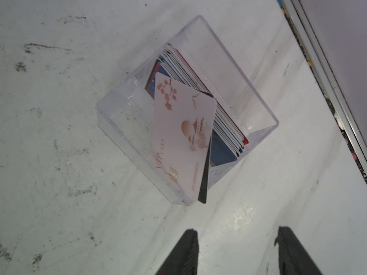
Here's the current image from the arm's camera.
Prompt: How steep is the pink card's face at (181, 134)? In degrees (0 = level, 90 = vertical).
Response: 49°

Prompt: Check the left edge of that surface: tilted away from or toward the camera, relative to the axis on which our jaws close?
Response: away from the camera

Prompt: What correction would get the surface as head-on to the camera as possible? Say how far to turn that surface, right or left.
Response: turn it 46° right

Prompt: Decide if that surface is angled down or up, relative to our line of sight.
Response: down

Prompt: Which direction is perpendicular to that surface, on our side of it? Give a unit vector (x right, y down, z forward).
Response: x=-0.67, y=0.34, z=-0.66

